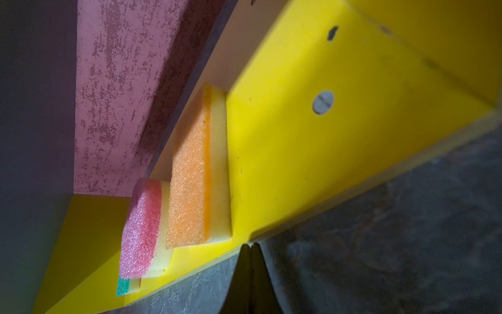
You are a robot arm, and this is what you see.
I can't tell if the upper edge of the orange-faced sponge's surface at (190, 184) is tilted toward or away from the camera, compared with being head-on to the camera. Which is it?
Away from the camera.
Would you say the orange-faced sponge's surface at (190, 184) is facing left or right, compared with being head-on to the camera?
Left.
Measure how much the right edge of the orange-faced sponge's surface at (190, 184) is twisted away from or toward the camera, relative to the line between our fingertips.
Toward the camera by 50°.
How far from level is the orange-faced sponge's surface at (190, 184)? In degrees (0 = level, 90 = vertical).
2°.
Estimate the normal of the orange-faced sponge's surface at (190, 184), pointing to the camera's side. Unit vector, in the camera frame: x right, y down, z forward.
[-0.75, -0.19, -0.63]
